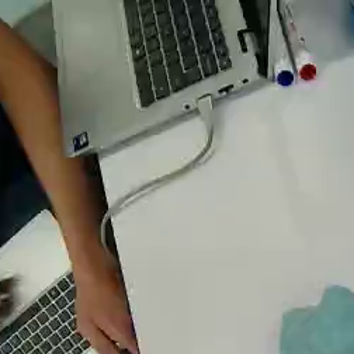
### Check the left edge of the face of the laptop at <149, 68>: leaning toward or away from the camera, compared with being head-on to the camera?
Away from the camera.

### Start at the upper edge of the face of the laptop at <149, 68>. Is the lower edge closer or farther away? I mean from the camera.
Closer.

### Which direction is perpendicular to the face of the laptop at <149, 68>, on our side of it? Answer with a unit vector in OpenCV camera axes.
x=-0.53, y=-0.51, z=-0.67

